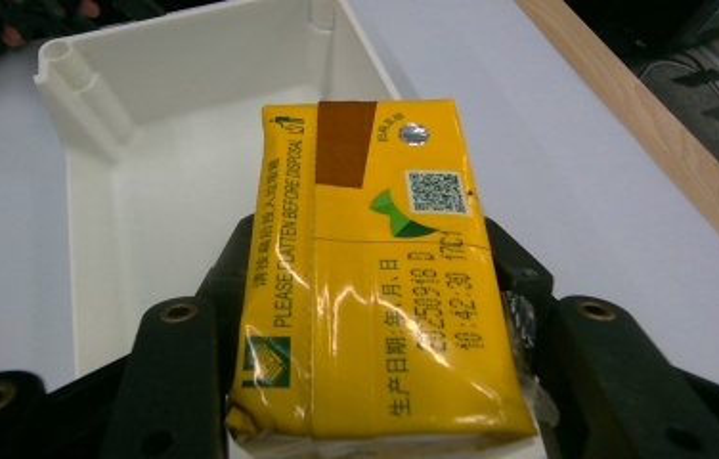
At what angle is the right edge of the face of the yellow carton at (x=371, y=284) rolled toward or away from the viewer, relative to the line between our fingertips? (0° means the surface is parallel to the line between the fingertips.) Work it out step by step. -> Normal (right, down, forward): x=0.02, y=-0.49, z=-0.87
Line between the fingertips: x=1.00, y=0.01, z=0.05
Result: 2° toward
